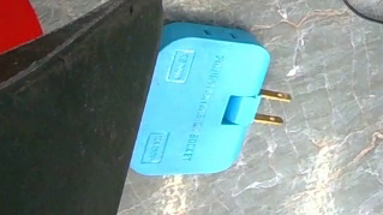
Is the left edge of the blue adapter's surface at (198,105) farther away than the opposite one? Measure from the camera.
no
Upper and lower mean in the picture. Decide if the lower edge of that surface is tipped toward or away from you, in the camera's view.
away from me
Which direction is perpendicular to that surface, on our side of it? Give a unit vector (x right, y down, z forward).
(0.30, 0.52, -0.80)
